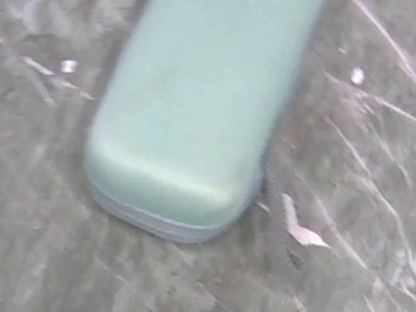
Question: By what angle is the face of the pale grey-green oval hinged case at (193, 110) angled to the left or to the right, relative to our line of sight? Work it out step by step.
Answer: Normal (right, down, forward): (0.17, -0.44, -0.88)
Result: 9 degrees to the right

